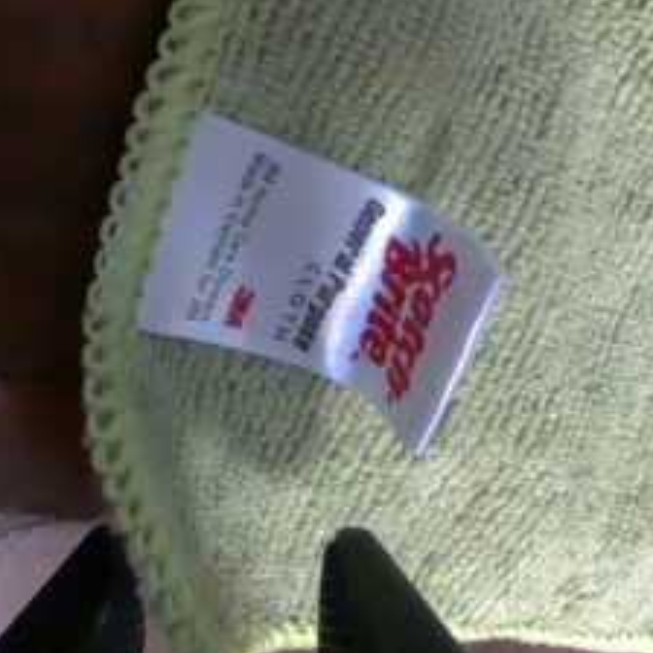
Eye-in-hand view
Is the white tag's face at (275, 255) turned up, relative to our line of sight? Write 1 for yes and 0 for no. 0
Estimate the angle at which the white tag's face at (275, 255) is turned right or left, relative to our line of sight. Right by 22°
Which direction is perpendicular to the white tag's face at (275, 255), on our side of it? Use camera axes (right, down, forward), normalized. (0.41, 0.39, -0.83)
